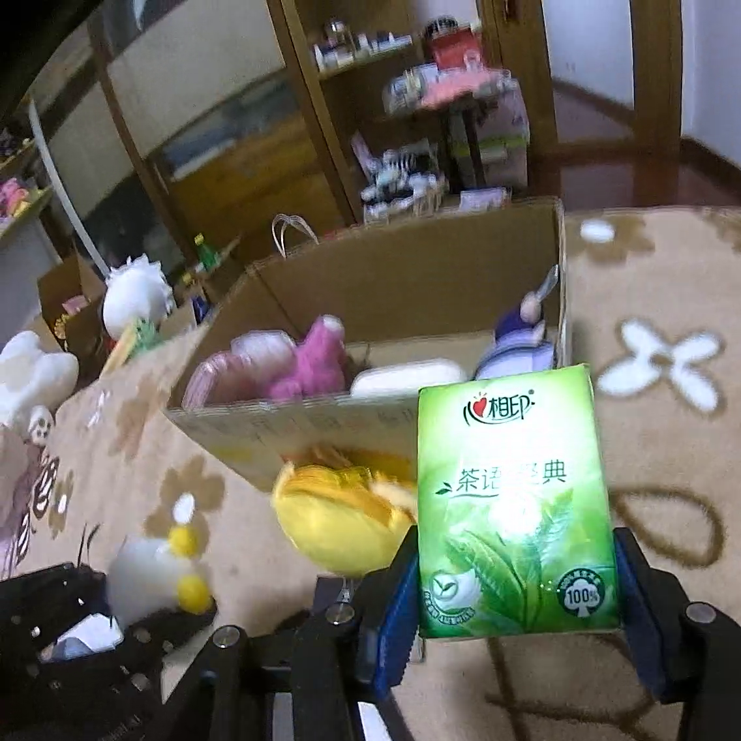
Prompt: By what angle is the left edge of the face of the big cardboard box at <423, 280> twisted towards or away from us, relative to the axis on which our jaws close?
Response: 4 degrees away

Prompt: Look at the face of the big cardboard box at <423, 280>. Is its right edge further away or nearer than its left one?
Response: Nearer

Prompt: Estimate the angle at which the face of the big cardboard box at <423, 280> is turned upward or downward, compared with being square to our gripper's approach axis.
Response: 43 degrees down

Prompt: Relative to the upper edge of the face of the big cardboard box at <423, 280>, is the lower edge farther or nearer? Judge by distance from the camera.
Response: Farther

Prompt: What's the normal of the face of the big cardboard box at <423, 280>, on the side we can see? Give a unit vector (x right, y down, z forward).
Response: (-0.28, 0.76, -0.59)

